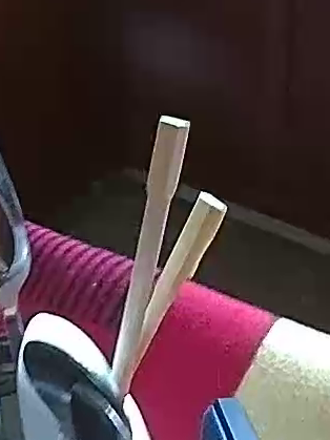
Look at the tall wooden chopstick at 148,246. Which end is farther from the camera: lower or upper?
Lower
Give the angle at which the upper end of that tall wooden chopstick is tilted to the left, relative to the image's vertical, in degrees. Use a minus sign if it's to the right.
-12
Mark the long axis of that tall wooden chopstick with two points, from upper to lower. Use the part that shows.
175,117 and 119,376
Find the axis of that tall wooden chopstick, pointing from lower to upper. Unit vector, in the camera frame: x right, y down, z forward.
x=0.21, y=-0.95, z=-0.24
